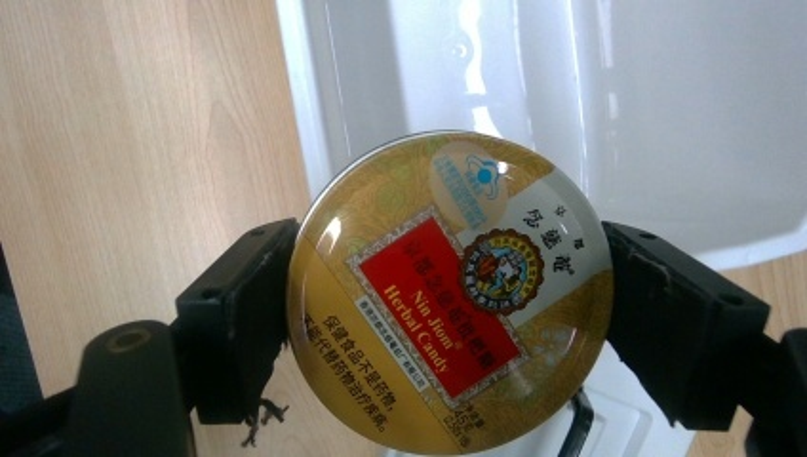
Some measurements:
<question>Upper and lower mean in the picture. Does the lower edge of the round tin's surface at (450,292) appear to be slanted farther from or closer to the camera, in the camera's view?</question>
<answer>farther</answer>
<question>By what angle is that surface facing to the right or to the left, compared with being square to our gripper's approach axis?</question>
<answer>3 degrees right</answer>
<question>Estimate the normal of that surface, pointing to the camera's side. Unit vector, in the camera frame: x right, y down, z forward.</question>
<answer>[0.05, 0.12, -0.99]</answer>
